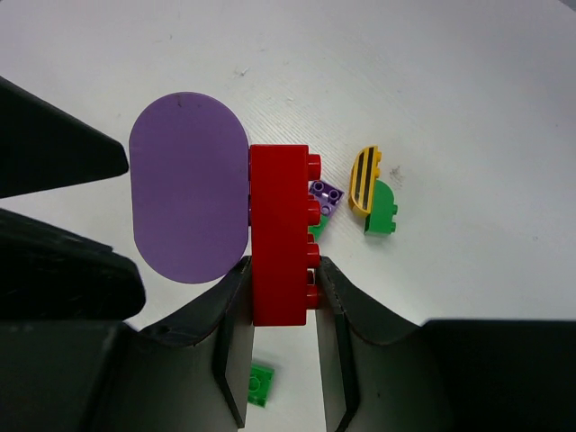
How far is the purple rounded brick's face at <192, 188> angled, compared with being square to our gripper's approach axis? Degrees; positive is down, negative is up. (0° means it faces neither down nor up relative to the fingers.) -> -39
